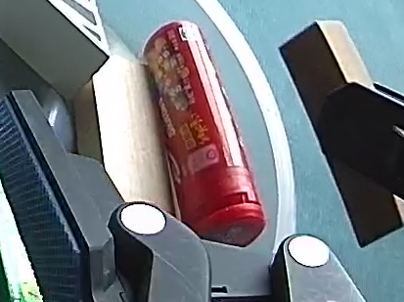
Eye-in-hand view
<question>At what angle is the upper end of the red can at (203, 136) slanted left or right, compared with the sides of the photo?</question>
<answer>14 degrees left</answer>
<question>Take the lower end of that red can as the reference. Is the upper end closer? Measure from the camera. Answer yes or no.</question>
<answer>no</answer>
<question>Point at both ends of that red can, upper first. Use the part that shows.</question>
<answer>(170, 22) and (227, 252)</answer>
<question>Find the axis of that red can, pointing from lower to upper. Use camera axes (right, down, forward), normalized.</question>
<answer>(-0.25, -0.86, 0.46)</answer>
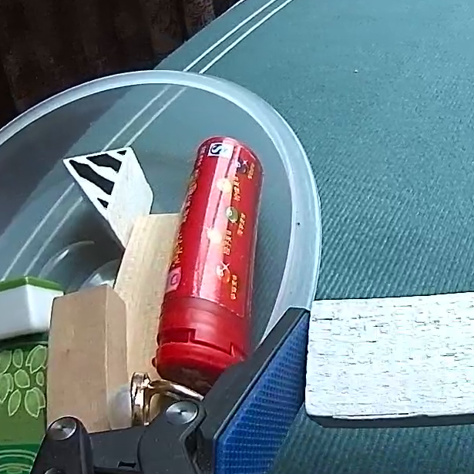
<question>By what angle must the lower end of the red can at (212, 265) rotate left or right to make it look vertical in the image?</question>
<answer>turn it 8 degrees right</answer>
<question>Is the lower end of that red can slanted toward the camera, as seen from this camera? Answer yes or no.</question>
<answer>yes</answer>
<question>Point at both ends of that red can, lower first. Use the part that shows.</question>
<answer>(201, 391) and (236, 139)</answer>
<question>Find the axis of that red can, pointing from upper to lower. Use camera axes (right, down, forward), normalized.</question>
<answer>(-0.12, 0.77, -0.62)</answer>
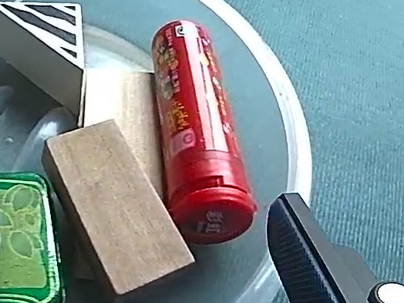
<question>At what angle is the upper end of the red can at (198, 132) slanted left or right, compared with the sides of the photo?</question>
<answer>9 degrees left</answer>
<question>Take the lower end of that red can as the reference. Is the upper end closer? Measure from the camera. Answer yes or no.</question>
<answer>no</answer>
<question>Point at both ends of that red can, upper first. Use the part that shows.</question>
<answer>(179, 19) and (214, 244)</answer>
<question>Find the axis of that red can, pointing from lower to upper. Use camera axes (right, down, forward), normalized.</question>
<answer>(-0.13, -0.82, 0.55)</answer>
